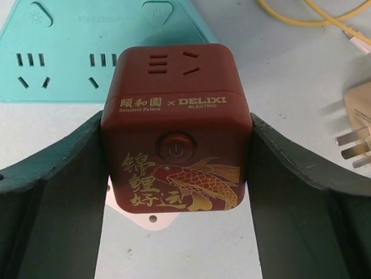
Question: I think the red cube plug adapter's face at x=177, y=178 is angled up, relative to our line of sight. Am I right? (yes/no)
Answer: no

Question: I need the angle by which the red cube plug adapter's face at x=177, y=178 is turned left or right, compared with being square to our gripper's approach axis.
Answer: 1 degree right

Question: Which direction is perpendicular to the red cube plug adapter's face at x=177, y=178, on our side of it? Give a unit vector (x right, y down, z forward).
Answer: (0.03, 0.62, -0.79)

